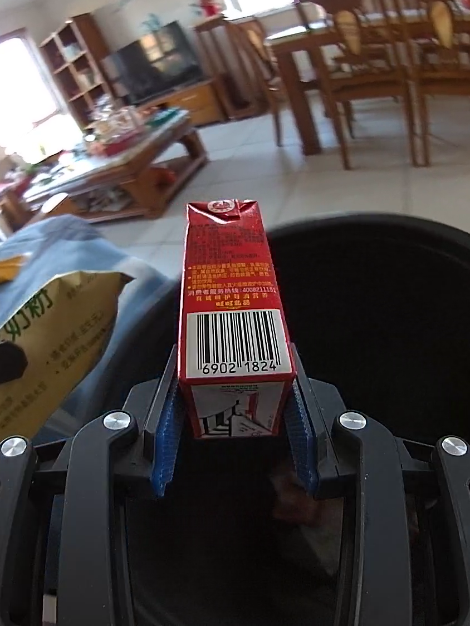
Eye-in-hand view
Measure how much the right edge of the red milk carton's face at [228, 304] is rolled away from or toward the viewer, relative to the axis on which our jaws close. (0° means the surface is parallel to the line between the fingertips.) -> Toward the viewer by 1 deg
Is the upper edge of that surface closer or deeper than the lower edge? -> Deeper
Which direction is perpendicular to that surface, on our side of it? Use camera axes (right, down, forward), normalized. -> (0.00, -0.63, -0.78)
